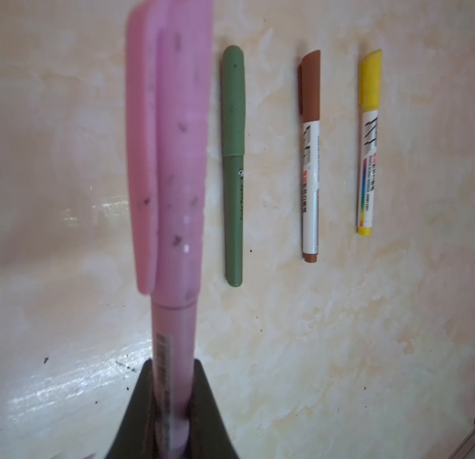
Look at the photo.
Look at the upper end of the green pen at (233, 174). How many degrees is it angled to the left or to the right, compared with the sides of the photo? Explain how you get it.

Ends: upper (232, 45); lower (233, 286)
Result: 0 degrees

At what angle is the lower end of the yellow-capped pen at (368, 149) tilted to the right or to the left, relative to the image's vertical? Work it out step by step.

Ends: lower (365, 235); upper (370, 52)
Result: Left by 1 degree

